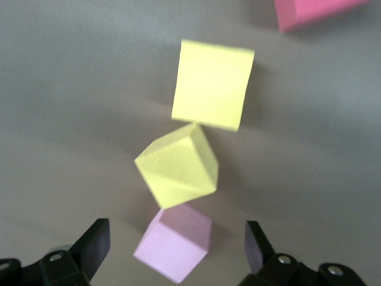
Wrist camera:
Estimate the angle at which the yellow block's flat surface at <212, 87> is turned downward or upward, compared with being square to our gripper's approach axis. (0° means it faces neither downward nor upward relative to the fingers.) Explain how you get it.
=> Normal (right, down, forward): x=-0.17, y=0.29, z=-0.94
Fingers: x=0.01, y=-0.08, z=1.00
Result: 12 degrees downward.
